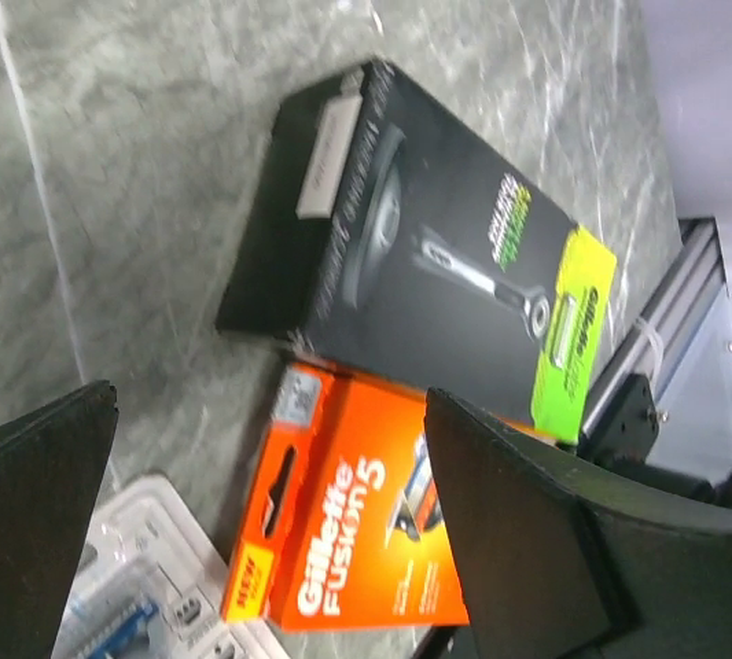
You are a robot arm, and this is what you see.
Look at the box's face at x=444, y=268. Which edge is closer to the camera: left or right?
the left edge
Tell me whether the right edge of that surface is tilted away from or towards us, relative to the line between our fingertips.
away from us
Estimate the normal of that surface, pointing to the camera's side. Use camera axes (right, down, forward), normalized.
(0.70, 0.08, -0.71)
